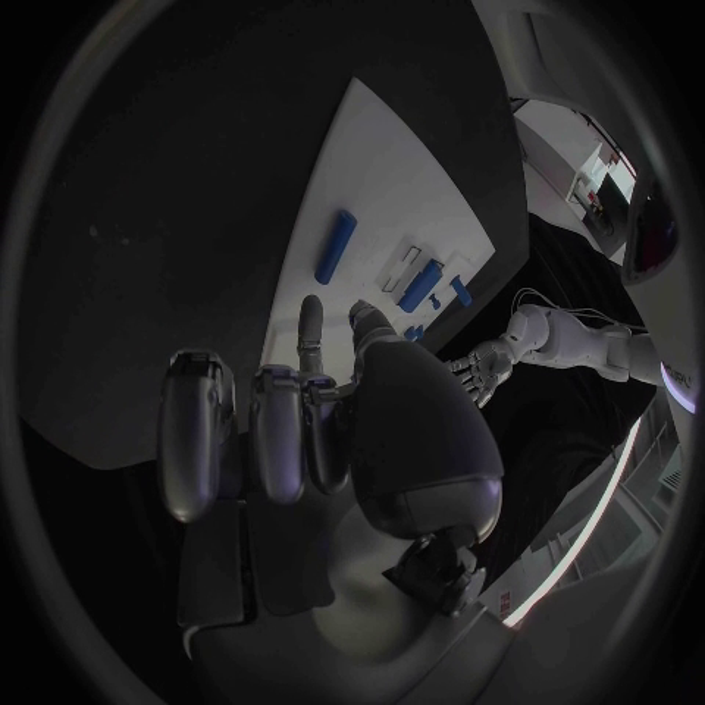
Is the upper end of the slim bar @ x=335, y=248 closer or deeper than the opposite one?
Closer
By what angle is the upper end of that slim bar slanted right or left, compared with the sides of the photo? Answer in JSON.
{"direction": "right", "degrees": 23}
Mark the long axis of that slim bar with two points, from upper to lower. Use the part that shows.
x=350, y=214 and x=320, y=283
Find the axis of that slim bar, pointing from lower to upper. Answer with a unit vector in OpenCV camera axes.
x=0.48, y=-0.55, z=-0.68
